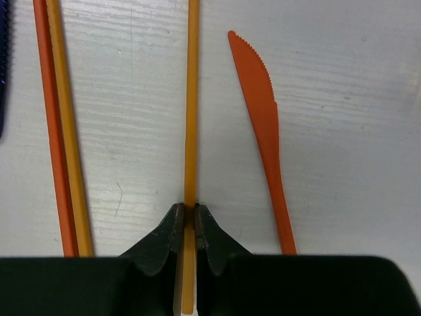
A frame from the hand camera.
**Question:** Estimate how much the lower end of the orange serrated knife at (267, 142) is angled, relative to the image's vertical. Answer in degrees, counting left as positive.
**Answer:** -12

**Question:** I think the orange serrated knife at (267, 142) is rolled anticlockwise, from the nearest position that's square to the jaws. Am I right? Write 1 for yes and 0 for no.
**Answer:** 1

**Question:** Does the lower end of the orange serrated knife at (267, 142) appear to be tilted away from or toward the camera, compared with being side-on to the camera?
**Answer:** away

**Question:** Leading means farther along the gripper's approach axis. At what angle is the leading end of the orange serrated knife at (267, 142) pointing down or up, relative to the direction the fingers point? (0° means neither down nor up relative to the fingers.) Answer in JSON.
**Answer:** {"direction": "up", "degrees": 57}

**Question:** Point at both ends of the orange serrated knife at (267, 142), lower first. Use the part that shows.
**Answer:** (290, 254) and (242, 27)

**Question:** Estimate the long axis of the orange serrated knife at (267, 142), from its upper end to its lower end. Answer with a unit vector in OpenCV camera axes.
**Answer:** [0.25, 0.94, 0.23]

